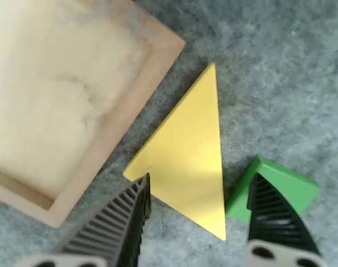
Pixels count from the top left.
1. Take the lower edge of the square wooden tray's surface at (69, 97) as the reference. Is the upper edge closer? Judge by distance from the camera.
Yes.
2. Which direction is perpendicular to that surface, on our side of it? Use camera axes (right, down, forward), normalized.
(-0.04, 0.42, -0.91)
